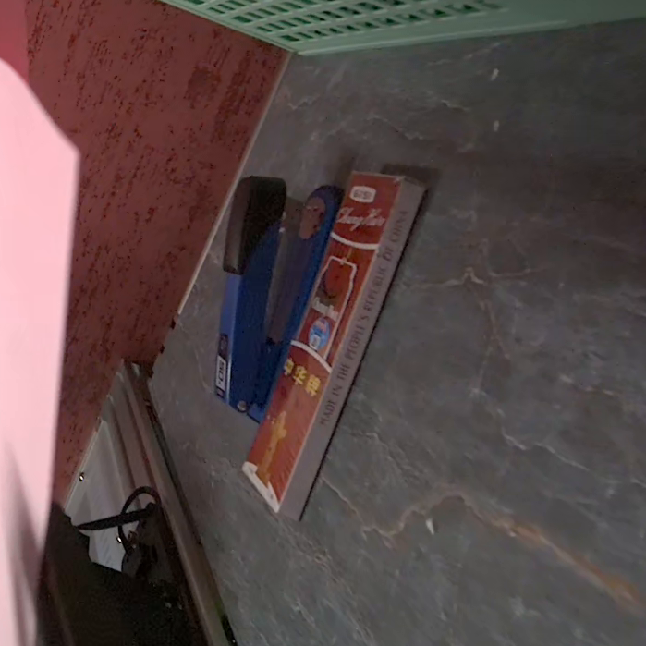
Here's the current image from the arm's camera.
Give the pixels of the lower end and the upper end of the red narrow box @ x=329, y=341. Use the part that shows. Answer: x=267, y=509 and x=391, y=173
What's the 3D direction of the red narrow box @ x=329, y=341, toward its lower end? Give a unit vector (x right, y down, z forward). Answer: x=-0.36, y=0.93, z=0.08
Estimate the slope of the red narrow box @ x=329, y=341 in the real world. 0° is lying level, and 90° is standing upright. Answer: 0 deg
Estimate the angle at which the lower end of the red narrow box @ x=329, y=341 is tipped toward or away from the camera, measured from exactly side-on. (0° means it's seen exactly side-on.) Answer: Away by 6 deg
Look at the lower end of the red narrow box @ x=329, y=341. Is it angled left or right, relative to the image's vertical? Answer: Left
